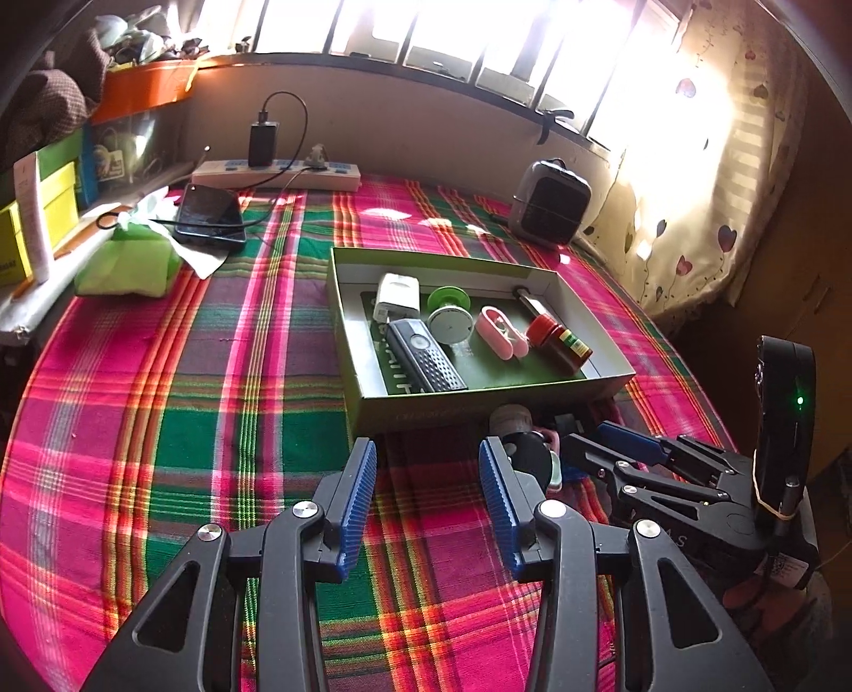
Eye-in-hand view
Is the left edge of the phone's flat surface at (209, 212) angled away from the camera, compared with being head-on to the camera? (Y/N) N
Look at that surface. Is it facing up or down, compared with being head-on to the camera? up
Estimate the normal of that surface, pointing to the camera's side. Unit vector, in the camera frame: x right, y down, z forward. (0.53, -0.73, -0.44)
